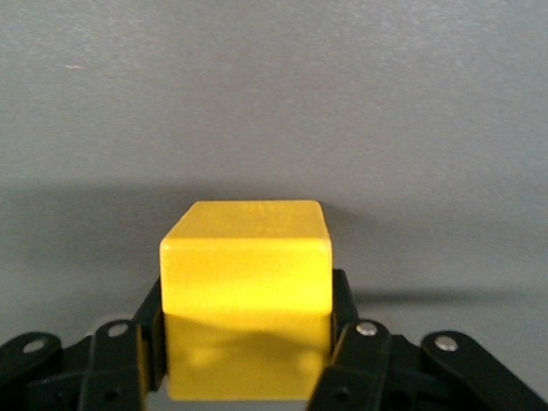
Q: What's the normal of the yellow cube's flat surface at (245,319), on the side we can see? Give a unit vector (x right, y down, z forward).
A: [-0.02, 0.21, -0.98]
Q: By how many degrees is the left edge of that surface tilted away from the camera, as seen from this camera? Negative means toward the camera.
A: 5
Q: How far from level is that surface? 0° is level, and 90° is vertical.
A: 1°
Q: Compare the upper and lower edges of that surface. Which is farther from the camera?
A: lower
